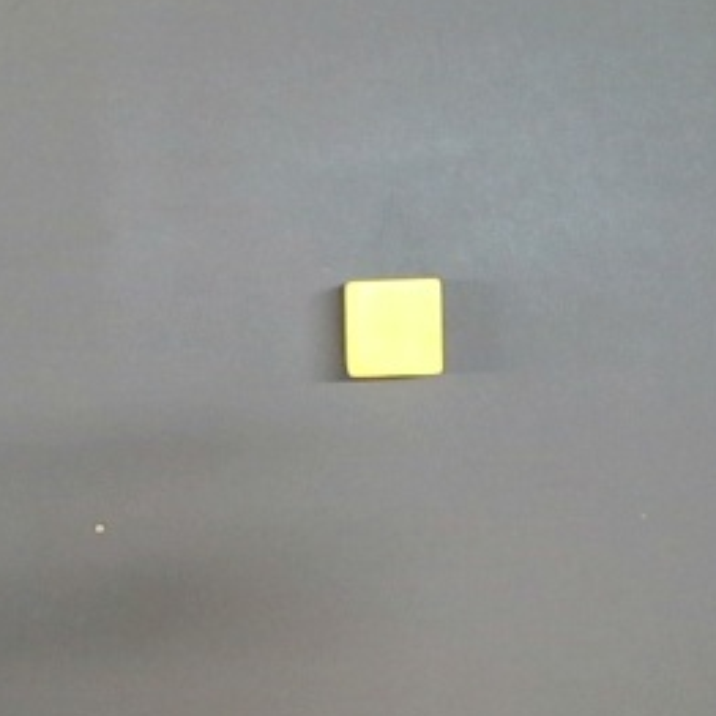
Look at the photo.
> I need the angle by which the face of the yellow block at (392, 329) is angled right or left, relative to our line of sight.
Left by 2 deg
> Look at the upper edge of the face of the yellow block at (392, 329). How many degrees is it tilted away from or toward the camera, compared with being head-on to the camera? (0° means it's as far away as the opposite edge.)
Away by 2 deg
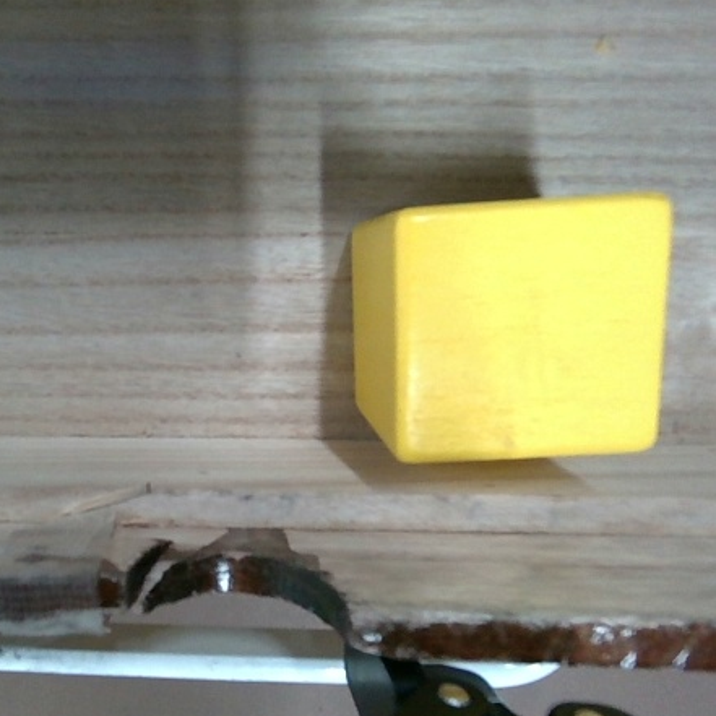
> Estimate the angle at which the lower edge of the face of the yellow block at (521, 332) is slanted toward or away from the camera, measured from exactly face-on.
Away by 7 deg
